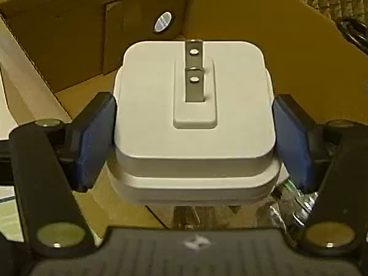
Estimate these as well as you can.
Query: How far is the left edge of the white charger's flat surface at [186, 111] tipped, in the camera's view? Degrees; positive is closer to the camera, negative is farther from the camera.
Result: -1
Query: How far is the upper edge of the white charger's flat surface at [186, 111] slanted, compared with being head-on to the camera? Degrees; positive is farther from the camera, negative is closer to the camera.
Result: 39
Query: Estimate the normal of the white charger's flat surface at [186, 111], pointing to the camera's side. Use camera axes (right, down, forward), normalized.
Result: [-0.02, -0.58, -0.81]
